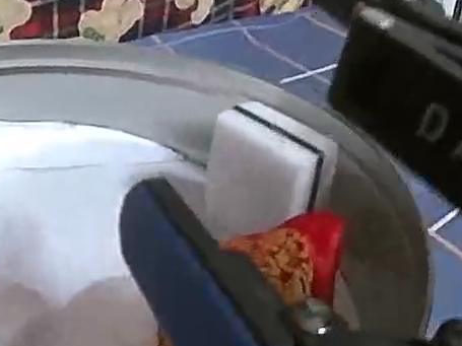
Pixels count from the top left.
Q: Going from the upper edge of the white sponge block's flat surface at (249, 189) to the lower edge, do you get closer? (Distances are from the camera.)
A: nope
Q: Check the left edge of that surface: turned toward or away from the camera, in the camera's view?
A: away
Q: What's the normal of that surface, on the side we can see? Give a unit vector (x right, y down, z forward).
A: (-0.66, 0.27, -0.70)
